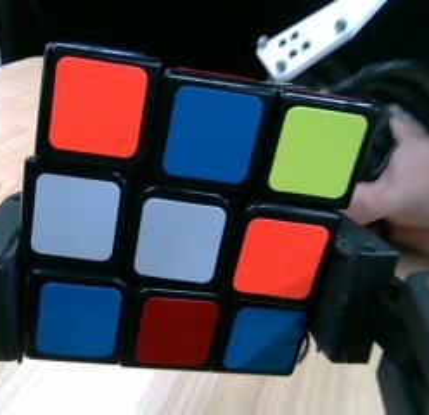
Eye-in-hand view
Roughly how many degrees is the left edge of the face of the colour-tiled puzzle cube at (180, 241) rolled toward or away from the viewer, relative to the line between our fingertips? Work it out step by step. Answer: Normal (right, down, forward): (0.24, 0.24, -0.94)
Line between the fingertips: (0.97, 0.00, 0.25)
Result: 0°
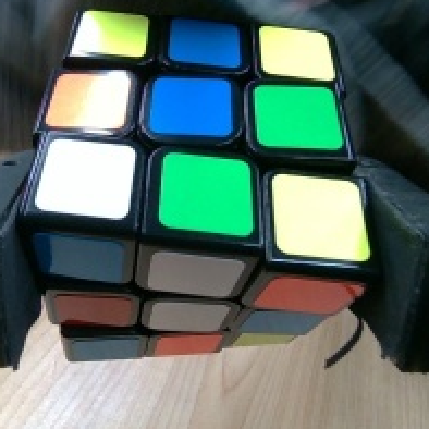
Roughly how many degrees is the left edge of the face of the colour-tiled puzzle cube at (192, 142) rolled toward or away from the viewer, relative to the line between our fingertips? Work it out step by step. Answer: Normal (right, down, forward): (0.16, -0.49, -0.85)
Line between the fingertips: (0.99, -0.01, 0.16)
Result: 1° toward
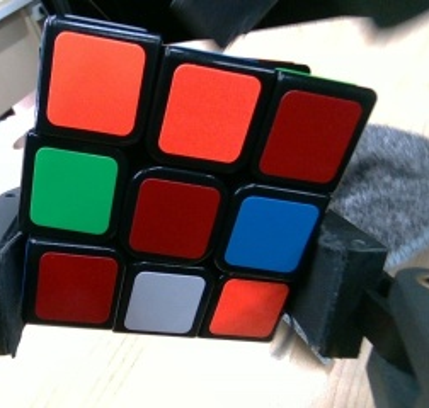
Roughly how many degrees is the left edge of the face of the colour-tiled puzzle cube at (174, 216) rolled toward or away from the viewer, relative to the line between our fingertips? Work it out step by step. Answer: Normal (right, down, forward): (0.24, 0.34, -0.91)
Line between the fingertips: (0.96, 0.00, 0.27)
Result: 1° away
